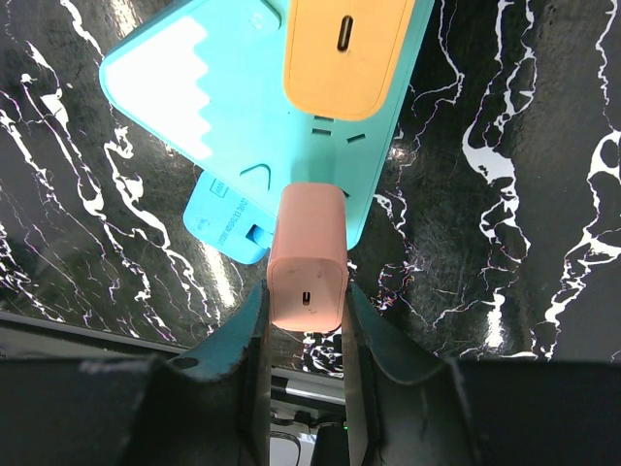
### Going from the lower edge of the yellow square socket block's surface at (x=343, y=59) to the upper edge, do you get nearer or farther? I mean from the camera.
Nearer

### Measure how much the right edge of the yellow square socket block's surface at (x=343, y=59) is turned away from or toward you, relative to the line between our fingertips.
Toward by 3°

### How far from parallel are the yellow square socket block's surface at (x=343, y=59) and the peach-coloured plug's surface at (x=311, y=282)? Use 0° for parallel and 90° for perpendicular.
7°

